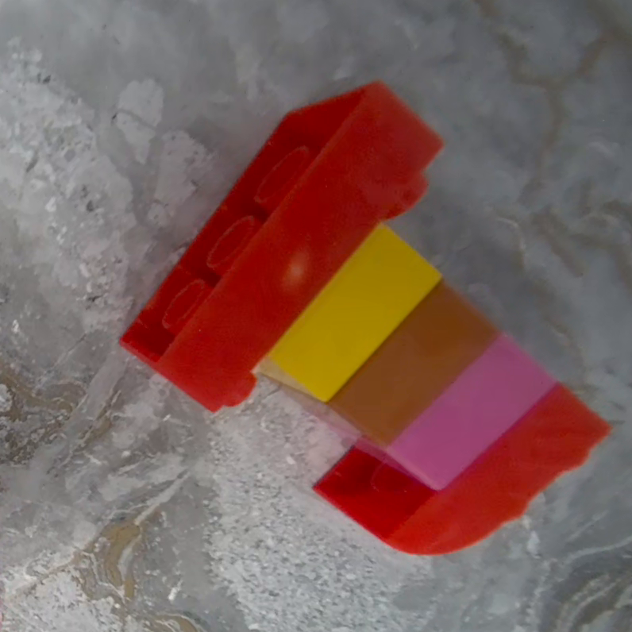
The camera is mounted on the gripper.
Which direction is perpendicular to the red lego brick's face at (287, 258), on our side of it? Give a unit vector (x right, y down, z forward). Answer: [0.51, 0.17, -0.85]
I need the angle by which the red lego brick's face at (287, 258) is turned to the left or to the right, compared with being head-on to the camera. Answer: 28° to the right
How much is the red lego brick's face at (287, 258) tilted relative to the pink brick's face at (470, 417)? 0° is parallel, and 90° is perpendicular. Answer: 1°
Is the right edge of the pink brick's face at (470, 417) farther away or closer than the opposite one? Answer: Farther away
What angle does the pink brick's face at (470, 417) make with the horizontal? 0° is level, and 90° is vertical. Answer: 0°
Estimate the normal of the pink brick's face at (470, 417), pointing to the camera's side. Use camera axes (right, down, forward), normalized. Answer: [0.52, 0.18, -0.83]
